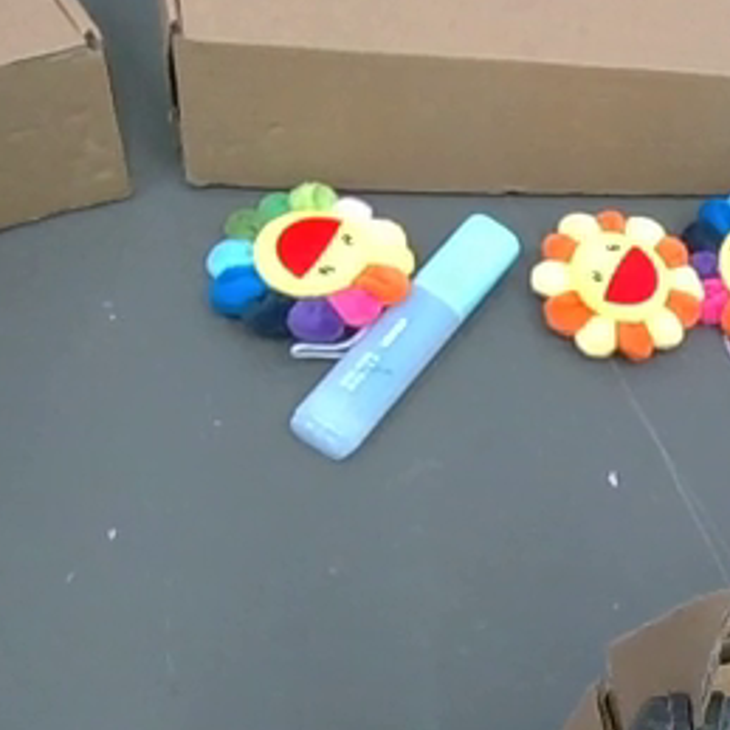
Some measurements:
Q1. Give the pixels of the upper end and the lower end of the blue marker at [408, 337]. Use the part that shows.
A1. [505, 227] and [311, 447]

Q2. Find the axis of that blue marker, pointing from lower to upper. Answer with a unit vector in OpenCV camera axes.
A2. (0.58, -0.66, 0.47)

